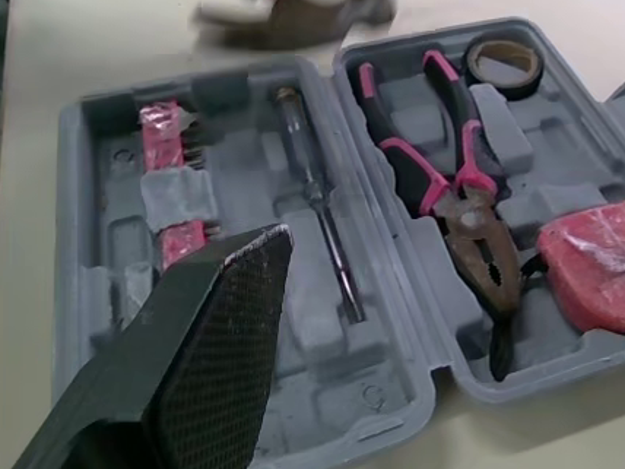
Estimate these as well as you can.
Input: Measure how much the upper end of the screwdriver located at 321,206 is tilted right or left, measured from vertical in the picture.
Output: left by 18°
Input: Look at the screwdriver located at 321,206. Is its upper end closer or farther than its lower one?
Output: farther
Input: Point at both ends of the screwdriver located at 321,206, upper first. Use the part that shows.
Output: 283,87 and 359,322
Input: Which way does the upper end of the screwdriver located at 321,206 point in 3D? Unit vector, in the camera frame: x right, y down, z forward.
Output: (-0.23, -0.77, 0.60)
